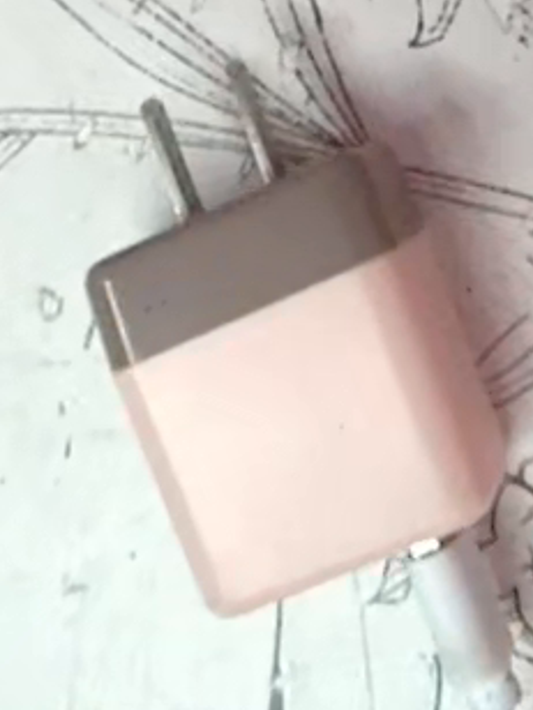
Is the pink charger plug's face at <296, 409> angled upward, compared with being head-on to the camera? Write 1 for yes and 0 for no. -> 0
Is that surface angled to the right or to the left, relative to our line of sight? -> left
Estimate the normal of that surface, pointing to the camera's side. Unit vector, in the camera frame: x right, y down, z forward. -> [-0.25, 0.19, -0.95]
